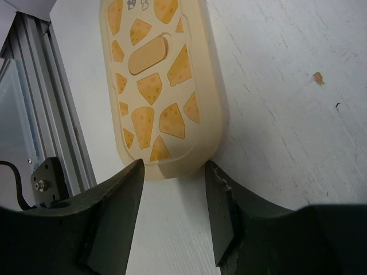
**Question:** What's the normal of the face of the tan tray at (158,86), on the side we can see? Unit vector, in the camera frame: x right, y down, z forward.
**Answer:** [-0.56, 0.01, -0.83]

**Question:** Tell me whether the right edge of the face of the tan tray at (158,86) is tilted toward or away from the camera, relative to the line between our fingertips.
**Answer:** toward

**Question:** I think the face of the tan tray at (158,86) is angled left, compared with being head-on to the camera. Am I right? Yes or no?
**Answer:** yes

